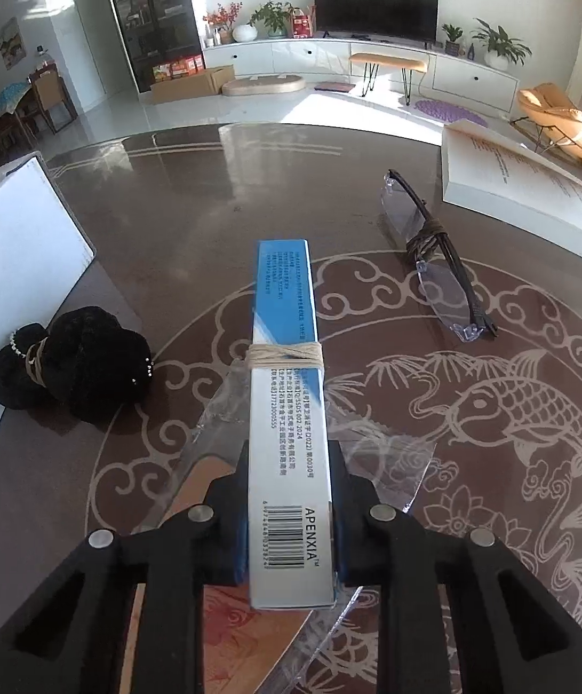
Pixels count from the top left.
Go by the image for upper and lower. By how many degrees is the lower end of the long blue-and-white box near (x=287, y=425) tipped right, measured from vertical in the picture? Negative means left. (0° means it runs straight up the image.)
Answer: 1
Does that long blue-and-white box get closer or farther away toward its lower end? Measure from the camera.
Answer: Closer
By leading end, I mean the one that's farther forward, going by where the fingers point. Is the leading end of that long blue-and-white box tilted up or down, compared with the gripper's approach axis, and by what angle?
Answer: Up by 42 degrees
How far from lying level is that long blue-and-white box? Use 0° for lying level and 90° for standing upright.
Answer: 6 degrees
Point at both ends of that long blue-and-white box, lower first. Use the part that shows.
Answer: (x=292, y=609) and (x=284, y=239)
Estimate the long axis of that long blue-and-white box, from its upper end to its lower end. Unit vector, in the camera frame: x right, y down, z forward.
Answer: x=0.02, y=0.80, z=-0.60
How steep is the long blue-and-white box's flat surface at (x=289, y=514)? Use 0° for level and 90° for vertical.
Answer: 9 degrees
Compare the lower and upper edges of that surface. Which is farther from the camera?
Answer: Upper
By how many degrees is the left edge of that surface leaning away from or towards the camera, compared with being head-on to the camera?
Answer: Away by 2 degrees
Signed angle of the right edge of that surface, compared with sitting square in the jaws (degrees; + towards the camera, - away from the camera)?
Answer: 2
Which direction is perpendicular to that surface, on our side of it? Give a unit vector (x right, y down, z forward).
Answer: x=-0.03, y=-0.62, z=-0.78
